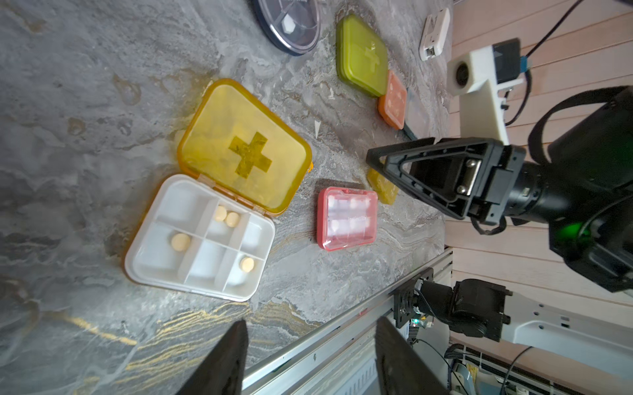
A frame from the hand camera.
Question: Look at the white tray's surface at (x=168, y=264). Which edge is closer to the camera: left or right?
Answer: left

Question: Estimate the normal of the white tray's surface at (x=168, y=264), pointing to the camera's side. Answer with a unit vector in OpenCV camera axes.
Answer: [0.72, -0.10, -0.69]

